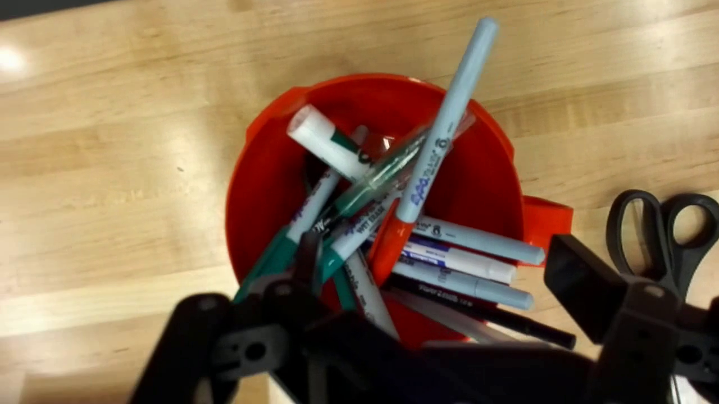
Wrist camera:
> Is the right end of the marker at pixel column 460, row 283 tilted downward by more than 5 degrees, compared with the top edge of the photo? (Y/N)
Y
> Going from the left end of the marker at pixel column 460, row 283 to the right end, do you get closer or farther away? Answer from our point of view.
Closer
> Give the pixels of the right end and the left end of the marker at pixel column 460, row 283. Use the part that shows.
column 533, row 303 and column 394, row 264
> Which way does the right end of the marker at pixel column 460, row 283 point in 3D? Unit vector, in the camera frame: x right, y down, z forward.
x=0.80, y=0.15, z=-0.59
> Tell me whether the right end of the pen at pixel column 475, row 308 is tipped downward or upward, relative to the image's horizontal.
Down
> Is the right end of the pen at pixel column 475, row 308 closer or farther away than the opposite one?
Closer
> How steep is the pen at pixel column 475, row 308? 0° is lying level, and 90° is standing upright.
40 degrees
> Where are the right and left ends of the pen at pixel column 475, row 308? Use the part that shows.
column 575, row 343 and column 388, row 277
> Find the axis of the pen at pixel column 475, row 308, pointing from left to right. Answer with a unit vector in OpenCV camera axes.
x=0.75, y=0.17, z=-0.64
